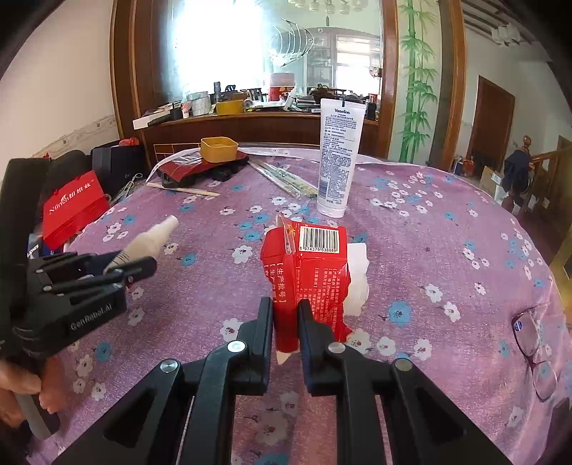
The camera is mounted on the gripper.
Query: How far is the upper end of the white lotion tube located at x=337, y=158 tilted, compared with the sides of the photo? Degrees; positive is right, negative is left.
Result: 7
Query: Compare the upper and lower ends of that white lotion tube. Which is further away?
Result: The lower end.
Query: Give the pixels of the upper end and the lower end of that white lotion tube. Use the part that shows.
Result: x=343, y=100 and x=328, y=216
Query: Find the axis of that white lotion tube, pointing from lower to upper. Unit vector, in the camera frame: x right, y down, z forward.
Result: [0.05, -0.85, -0.52]
